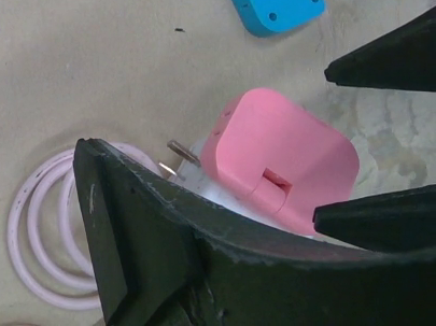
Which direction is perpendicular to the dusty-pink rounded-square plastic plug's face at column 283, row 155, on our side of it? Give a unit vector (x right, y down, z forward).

(0.47, -0.15, -0.87)

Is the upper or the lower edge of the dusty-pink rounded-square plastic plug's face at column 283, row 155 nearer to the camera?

lower

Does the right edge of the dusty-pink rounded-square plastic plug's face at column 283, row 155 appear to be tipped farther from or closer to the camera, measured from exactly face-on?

farther

